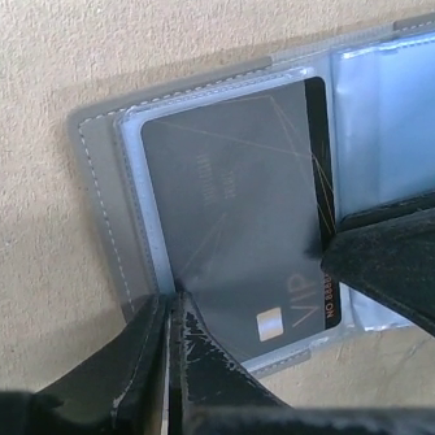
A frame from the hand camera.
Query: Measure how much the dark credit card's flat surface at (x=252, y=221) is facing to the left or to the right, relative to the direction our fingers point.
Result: Right by 17°
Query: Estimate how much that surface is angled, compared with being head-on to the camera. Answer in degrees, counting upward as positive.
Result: -18
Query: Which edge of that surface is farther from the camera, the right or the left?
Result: Right
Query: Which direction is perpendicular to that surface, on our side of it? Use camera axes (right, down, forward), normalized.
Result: (0.31, 0.28, -0.91)
